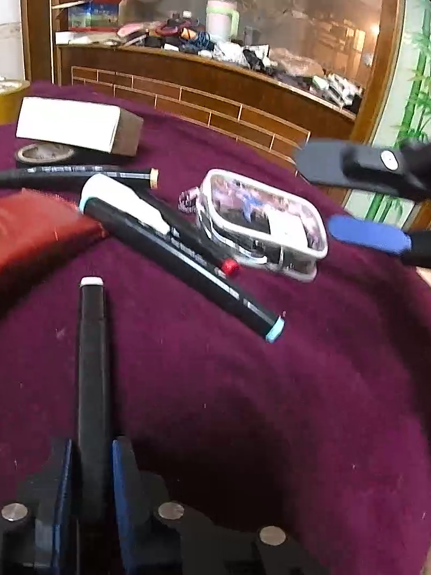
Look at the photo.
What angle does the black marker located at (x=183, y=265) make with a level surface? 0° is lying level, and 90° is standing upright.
4°.
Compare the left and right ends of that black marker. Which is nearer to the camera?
The right end.
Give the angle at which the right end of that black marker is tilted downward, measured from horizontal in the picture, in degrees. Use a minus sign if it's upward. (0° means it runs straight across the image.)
34
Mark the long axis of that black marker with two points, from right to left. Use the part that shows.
(x=279, y=336) and (x=81, y=203)
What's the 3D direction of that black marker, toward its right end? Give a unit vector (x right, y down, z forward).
x=0.81, y=0.57, z=-0.15
